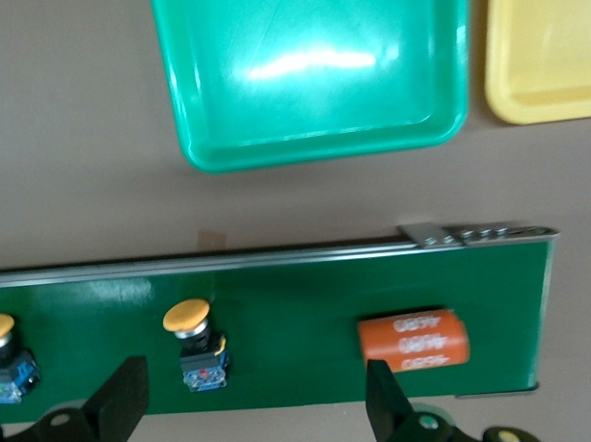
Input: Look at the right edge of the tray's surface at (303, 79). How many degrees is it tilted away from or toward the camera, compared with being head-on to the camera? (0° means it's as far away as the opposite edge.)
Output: 1 degree away
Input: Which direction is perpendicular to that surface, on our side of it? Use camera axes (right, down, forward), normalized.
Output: x=0.00, y=0.26, z=-0.97
